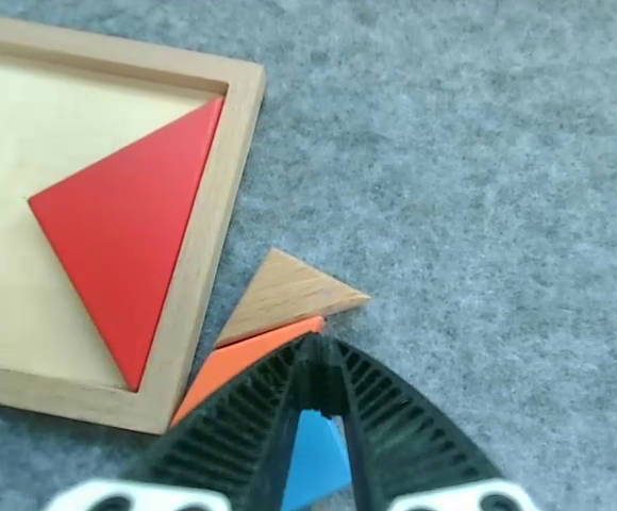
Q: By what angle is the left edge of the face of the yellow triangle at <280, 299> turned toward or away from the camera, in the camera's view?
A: Away from the camera by 8 degrees
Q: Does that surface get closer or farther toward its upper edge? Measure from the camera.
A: Farther
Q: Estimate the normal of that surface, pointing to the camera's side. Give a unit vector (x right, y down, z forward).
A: (-0.08, -0.28, -0.96)
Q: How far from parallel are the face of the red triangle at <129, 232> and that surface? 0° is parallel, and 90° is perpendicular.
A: 3 degrees
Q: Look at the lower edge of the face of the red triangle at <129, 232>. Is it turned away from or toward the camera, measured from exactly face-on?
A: Toward the camera
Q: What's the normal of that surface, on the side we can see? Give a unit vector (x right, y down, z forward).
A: (-0.03, -0.26, -0.96)
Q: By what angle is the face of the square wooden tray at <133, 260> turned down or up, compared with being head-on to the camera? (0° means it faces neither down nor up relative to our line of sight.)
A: Up by 16 degrees
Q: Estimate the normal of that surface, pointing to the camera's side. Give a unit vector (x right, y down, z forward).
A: (-0.04, -0.26, -0.96)
